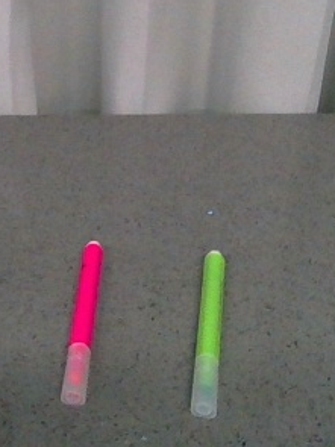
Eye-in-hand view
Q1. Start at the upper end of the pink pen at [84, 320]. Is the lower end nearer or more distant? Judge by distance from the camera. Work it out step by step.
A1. Ends: lower [72, 405]; upper [94, 241]
Axis, upper to lower (right, down, forward): x=-0.01, y=0.72, z=-0.69
Result: Nearer

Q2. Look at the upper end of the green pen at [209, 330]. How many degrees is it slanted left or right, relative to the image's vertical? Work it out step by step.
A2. Ends: upper [215, 250]; lower [202, 417]
Result: 5 deg right

